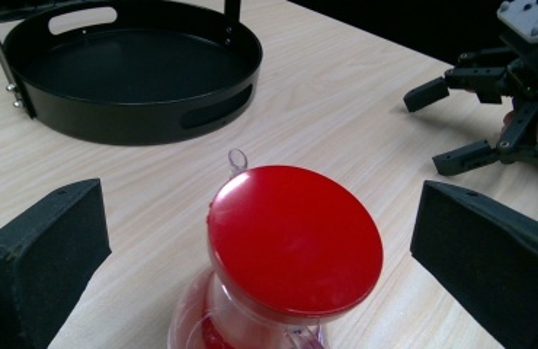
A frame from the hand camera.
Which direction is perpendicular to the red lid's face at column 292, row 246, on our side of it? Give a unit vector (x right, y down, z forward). x=0.17, y=-0.65, z=-0.74
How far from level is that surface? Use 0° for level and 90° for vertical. 4 deg
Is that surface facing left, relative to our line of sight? no
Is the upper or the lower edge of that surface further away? the upper edge
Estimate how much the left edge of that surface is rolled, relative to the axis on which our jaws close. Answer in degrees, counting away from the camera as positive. -4
